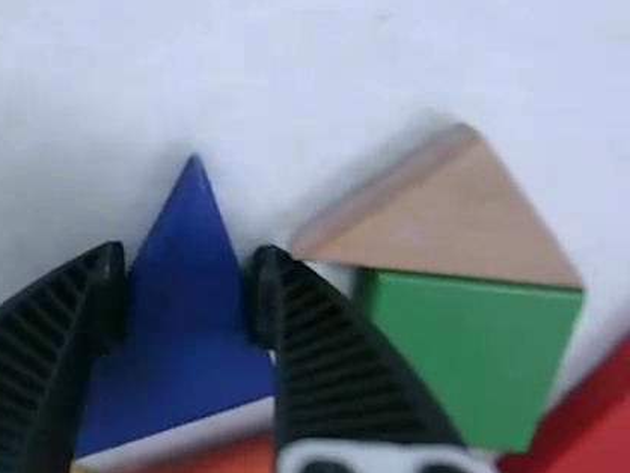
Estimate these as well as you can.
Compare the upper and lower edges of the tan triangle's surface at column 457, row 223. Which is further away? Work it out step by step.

Normal (right, down, forward): [0.12, 0.48, -0.87]
Result: the lower edge

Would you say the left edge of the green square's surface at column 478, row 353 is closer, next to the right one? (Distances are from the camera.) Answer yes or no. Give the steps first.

Normal (right, down, forward): [0.14, 0.47, -0.87]
Result: yes

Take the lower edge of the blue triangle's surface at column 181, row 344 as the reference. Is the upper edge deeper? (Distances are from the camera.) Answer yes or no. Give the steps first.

Normal (right, down, forward): [0.18, 0.50, -0.85]
Result: no

